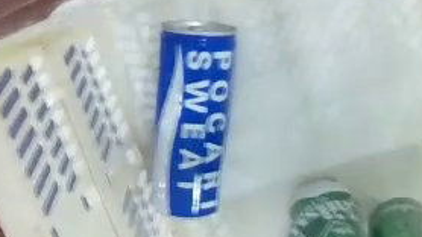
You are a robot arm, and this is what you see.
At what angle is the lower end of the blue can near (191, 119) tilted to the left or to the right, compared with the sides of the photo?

Left by 5°

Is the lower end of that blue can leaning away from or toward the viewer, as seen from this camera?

Away

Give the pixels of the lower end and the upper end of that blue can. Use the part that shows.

(182, 217) and (201, 22)

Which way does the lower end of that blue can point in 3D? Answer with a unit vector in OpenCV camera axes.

(-0.10, 0.96, 0.27)

